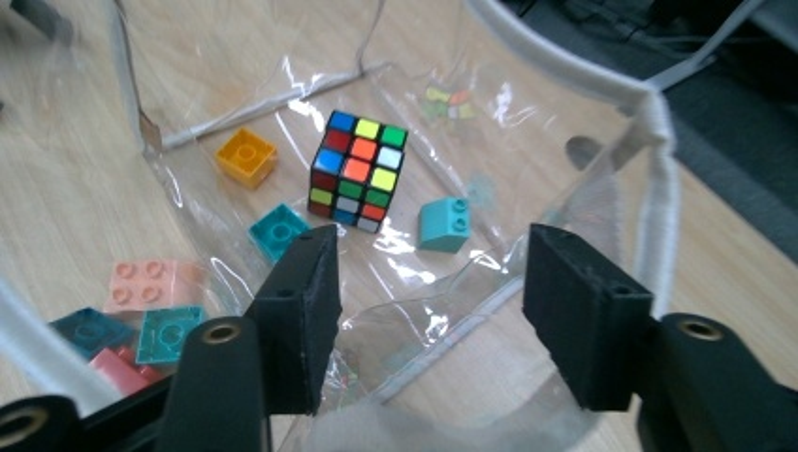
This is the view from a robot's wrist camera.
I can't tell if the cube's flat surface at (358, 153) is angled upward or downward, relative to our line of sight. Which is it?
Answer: Upward
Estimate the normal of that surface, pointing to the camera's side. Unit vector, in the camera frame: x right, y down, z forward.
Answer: [0.19, -0.46, -0.87]
